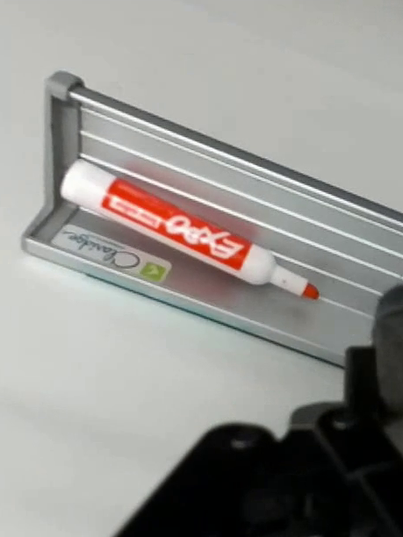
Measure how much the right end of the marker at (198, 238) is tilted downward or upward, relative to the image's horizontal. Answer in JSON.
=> {"direction": "down", "degrees": 25}
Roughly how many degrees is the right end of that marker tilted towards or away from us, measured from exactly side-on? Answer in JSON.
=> {"direction": "towards", "degrees": 2}
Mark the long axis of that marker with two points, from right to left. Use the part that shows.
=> (319, 295) and (64, 175)
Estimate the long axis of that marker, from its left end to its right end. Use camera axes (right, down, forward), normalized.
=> (0.91, 0.42, -0.01)
